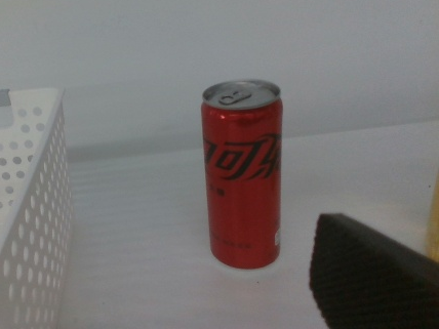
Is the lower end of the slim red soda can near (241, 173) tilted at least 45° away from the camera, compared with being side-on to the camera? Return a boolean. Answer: False
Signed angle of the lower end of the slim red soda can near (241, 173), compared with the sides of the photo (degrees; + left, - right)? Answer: -1
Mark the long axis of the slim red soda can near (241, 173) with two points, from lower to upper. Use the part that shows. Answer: (243, 268) and (240, 80)
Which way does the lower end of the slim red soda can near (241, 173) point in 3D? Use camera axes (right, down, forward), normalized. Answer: x=0.03, y=0.86, z=0.51
